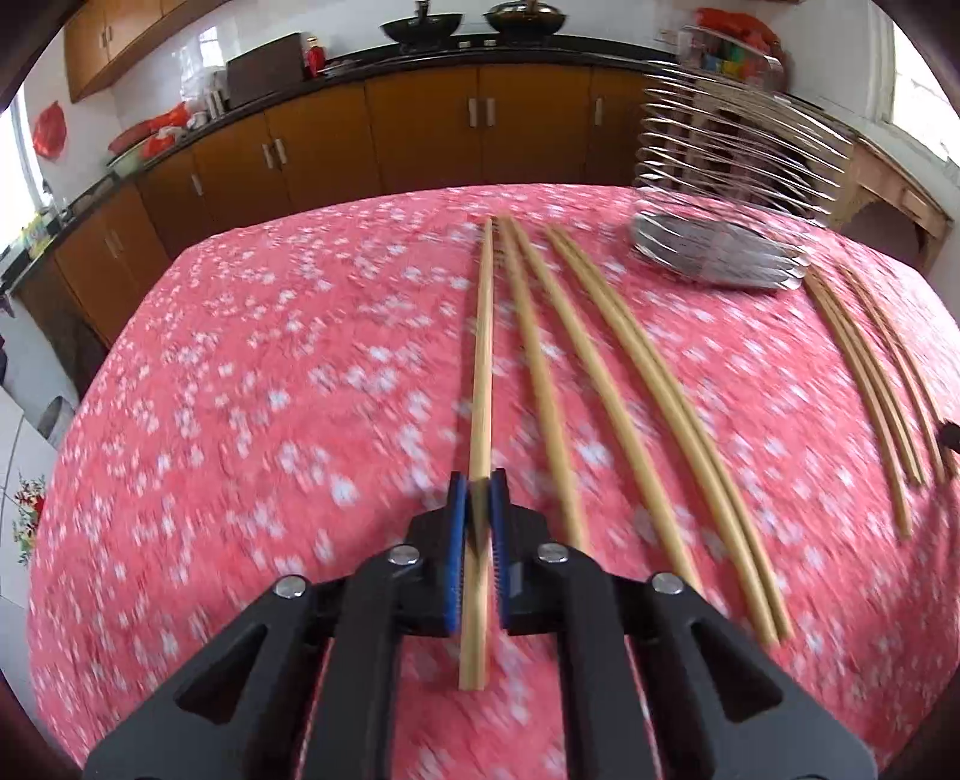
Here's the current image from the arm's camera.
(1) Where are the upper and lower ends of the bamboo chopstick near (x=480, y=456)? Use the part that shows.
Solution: (x=487, y=219) and (x=472, y=690)
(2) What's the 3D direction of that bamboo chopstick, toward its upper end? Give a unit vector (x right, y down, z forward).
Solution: (0.03, -0.78, 0.62)
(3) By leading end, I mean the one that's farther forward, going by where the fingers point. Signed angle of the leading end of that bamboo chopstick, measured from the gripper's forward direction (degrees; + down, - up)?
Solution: -36
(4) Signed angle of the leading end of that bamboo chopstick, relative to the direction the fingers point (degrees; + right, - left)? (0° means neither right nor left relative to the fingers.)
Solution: 2
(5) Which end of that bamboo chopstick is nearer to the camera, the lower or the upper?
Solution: Lower.
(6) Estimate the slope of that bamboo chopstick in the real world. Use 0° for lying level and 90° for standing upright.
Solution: 1°.
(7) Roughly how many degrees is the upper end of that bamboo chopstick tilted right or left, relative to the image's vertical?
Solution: 2° right.
